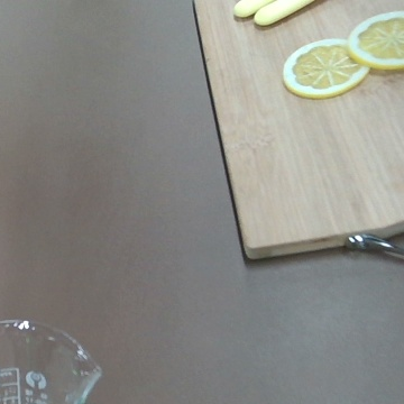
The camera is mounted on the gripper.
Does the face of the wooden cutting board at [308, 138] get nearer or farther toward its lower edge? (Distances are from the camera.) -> nearer
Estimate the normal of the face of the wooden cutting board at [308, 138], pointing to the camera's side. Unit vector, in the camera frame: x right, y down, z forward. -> x=-0.14, y=-0.57, z=-0.81
